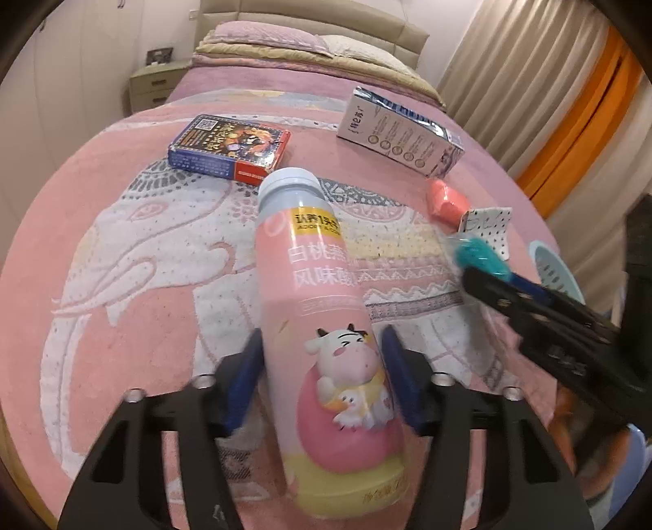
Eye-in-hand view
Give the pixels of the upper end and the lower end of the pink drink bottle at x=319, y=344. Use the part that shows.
x=287, y=167 and x=358, y=515
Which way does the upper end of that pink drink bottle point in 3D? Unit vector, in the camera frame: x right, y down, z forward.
(-0.20, -0.82, 0.54)
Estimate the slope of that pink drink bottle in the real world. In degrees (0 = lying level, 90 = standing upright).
5 deg
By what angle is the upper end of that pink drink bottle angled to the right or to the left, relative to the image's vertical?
12 deg left
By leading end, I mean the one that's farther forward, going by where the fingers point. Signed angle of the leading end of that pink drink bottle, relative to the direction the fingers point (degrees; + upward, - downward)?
43
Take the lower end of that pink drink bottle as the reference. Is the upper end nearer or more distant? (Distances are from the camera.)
more distant
